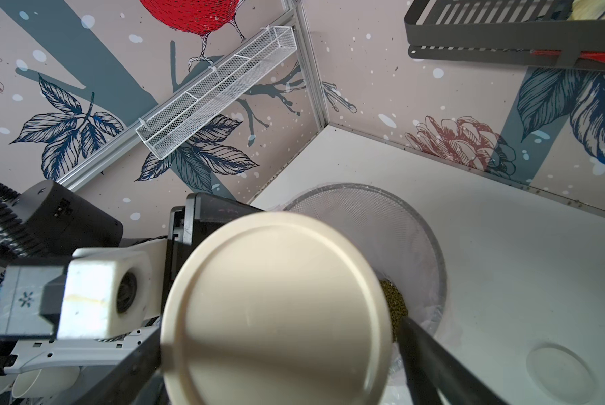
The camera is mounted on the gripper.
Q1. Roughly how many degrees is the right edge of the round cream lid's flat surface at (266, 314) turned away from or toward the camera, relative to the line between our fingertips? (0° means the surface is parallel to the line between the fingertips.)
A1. 1 degree toward

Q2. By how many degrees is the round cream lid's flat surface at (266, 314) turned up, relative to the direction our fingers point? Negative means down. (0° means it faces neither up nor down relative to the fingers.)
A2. 32

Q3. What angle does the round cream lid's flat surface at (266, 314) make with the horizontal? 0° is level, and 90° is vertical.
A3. 37 degrees

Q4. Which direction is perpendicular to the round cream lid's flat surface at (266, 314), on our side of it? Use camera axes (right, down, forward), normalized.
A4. [0.04, -0.09, -1.00]

